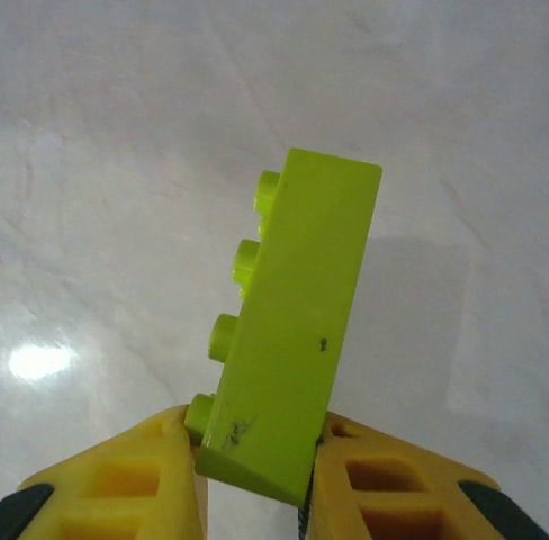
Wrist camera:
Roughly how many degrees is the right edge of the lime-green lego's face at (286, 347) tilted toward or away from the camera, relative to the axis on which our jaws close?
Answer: Toward by 3°
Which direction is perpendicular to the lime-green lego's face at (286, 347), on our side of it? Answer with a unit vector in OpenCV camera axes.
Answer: [-0.01, -0.21, -0.98]
